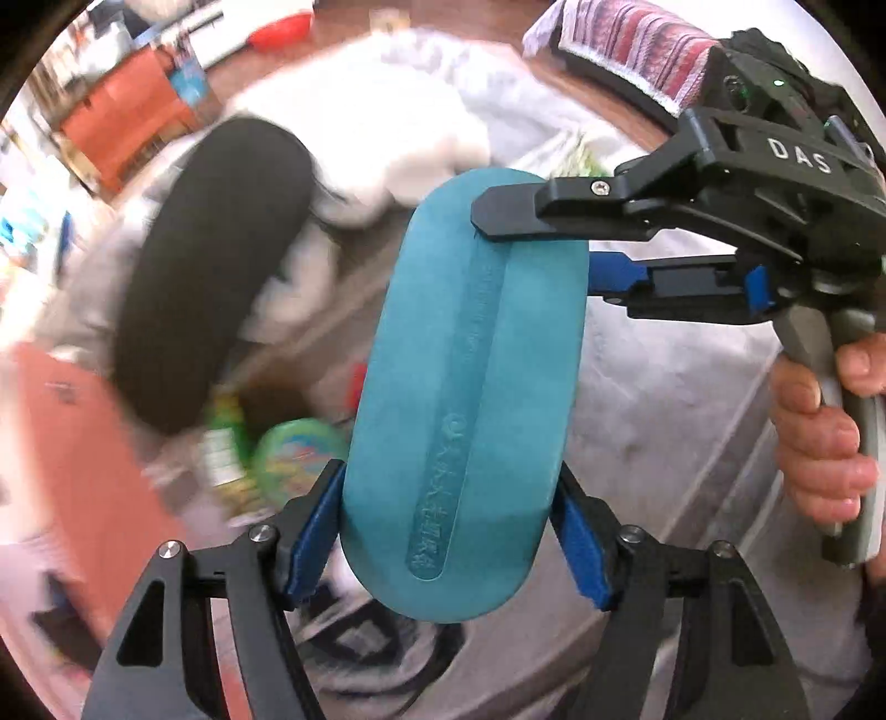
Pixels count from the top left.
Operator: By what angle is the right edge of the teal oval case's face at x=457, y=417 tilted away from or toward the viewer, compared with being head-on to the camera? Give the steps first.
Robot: Normal (right, down, forward): [-0.05, -0.12, -0.99]
Result: 0 degrees.
